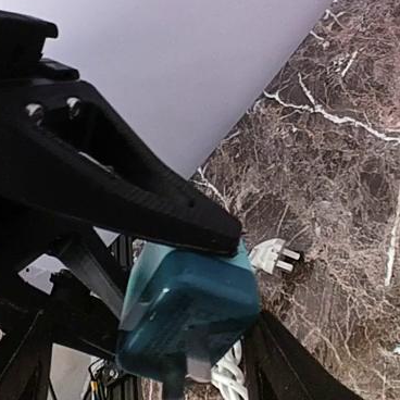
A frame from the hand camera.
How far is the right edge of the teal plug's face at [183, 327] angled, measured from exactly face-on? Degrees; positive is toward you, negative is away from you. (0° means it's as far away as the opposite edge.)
-3
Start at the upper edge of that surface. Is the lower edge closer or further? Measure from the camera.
Further
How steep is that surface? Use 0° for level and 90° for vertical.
78 deg
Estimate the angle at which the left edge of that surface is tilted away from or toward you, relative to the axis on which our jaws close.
Away from me by 2 deg
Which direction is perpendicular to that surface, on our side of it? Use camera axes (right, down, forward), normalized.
[0.09, 0.41, -0.91]
